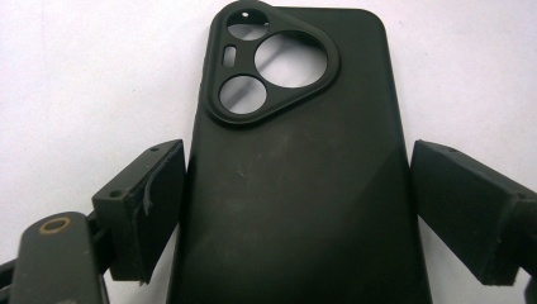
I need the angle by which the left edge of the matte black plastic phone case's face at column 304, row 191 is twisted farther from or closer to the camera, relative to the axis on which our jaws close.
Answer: closer by 1°
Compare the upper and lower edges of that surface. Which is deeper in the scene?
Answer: upper
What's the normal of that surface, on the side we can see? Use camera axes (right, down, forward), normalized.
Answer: x=0.01, y=-0.37, z=-0.93
